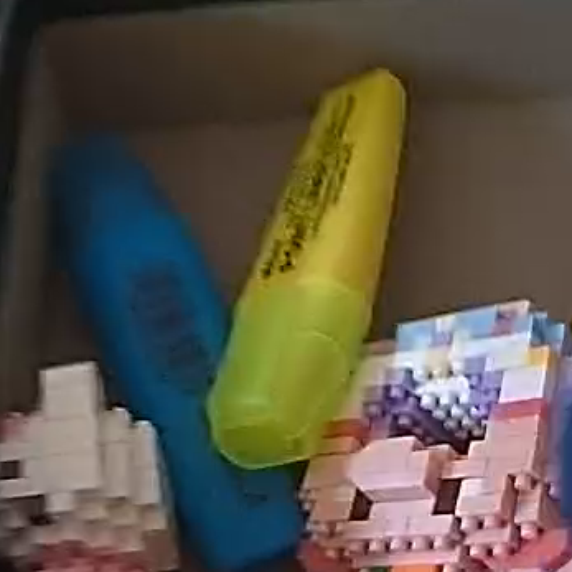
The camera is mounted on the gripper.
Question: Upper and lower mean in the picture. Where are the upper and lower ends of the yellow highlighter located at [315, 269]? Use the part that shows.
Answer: [371, 66] and [254, 469]

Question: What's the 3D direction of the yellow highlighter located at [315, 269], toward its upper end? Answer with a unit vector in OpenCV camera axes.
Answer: [0.22, -0.71, 0.67]

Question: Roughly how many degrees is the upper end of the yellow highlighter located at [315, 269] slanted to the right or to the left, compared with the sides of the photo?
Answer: Right by 16°.

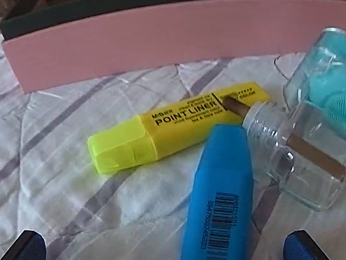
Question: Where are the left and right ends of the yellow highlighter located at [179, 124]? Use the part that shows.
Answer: [94, 164] and [264, 85]

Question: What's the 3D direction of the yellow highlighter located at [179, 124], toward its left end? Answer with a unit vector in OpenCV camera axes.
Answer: [-0.85, 0.40, -0.33]

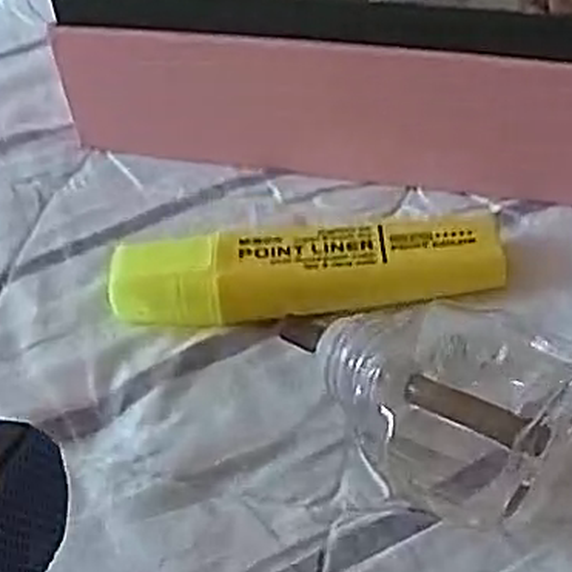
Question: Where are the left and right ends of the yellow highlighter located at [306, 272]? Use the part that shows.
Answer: [108, 297] and [504, 244]

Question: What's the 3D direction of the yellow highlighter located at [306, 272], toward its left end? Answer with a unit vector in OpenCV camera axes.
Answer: [-0.99, 0.13, 0.03]

